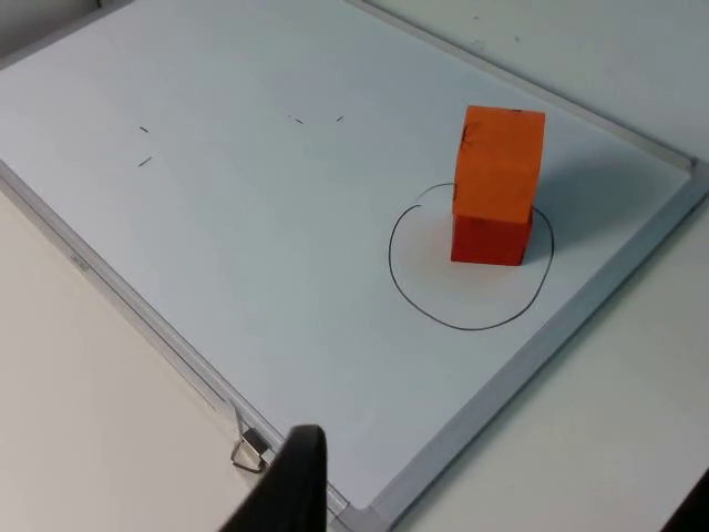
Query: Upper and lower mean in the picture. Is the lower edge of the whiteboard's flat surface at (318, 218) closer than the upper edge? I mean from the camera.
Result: yes
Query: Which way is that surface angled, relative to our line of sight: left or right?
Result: left
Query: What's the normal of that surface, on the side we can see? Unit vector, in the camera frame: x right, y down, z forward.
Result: (-0.09, -0.62, -0.78)
